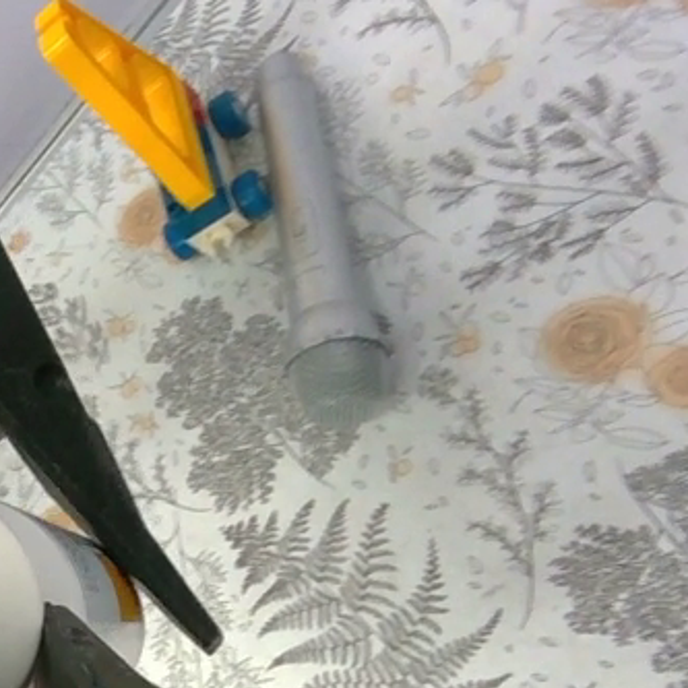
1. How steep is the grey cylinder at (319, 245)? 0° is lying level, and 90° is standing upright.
5 degrees
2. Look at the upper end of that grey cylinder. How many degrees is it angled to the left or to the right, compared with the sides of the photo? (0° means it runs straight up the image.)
12 degrees left
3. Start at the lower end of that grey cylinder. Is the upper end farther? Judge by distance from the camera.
yes
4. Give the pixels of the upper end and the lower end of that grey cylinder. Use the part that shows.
(278, 53) and (357, 427)
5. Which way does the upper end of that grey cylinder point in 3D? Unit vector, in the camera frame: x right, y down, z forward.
x=-0.19, y=-0.82, z=0.54
